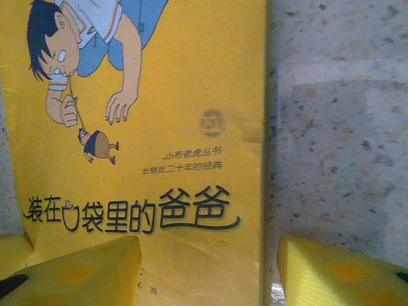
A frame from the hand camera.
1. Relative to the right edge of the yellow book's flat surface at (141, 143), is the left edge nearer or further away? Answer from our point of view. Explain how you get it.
Normal (right, down, forward): x=-0.38, y=0.08, z=-0.92
Result: further away
